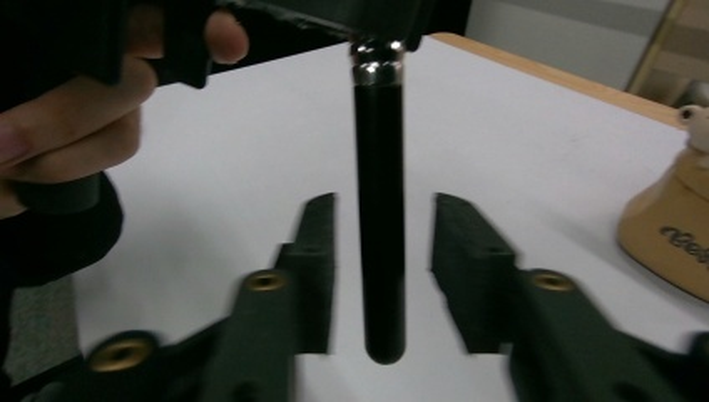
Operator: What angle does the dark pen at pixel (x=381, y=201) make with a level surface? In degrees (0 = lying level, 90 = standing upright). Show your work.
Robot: Ends: upper (x=376, y=39); lower (x=386, y=362)
Axis, lower to upper (right, down, forward): [-0.05, -0.94, -0.33]
Up: [-0.02, -0.75, -0.66]
Result: 68°
